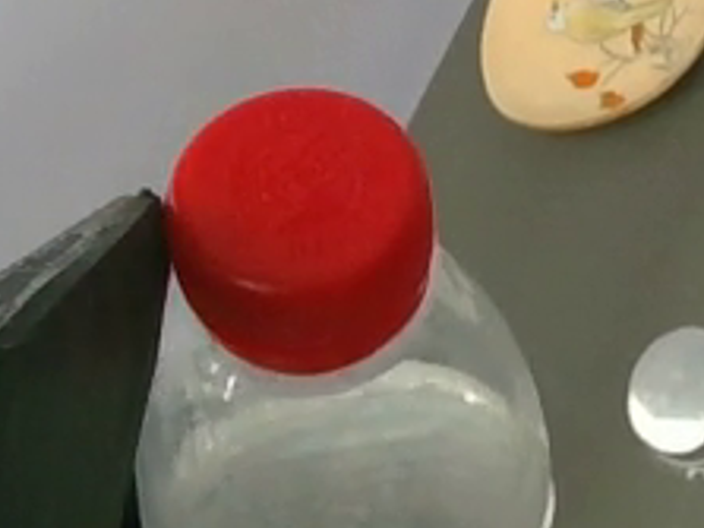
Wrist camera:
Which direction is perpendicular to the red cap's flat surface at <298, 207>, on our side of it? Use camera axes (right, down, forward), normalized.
x=-0.07, y=-0.47, z=-0.88
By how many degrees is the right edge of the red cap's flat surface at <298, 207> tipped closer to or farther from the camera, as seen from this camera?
Closer to the camera by 7°.
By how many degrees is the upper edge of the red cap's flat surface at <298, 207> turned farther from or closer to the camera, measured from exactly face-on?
Farther from the camera by 31°.
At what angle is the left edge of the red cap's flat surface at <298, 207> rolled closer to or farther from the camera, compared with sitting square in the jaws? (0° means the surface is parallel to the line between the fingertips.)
0°.
